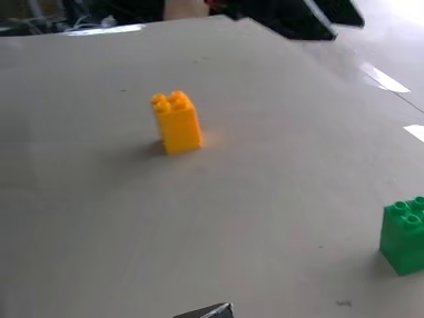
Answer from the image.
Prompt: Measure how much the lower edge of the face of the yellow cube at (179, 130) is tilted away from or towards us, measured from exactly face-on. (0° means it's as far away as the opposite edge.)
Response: Away by 20°

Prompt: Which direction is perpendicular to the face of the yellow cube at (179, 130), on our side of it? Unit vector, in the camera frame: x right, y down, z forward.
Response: (0.18, 0.40, -0.90)

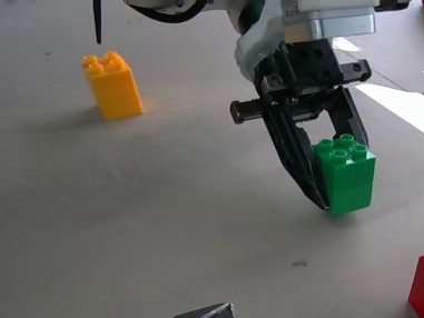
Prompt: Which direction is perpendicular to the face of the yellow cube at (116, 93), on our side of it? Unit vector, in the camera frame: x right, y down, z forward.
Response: (0.28, 0.41, -0.87)

